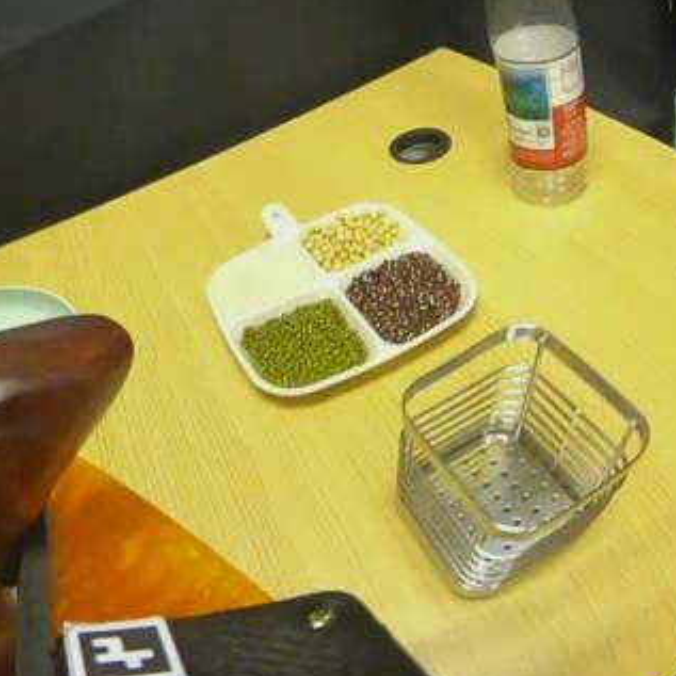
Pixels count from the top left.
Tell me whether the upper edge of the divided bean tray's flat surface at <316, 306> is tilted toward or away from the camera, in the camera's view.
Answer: Away.
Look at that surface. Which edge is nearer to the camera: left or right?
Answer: Right.
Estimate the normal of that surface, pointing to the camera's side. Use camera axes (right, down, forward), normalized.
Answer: x=-0.17, y=-0.62, z=-0.77
